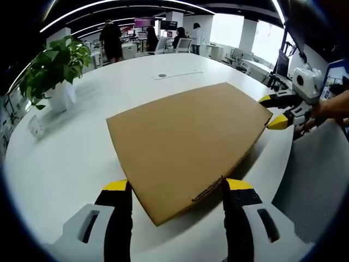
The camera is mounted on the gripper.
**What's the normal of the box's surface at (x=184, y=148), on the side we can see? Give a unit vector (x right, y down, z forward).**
(0.05, -0.67, -0.74)

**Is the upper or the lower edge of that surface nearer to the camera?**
The lower edge.

